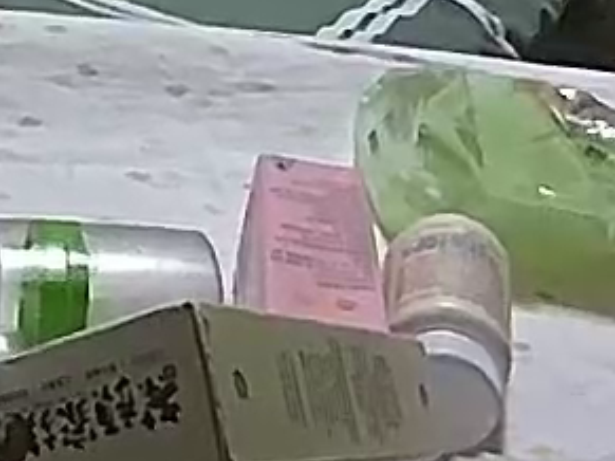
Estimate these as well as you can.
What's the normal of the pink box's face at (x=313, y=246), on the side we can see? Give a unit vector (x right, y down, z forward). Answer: (0.20, -0.83, -0.52)
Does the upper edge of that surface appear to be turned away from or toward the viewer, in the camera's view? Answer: away
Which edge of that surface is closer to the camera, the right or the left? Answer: left
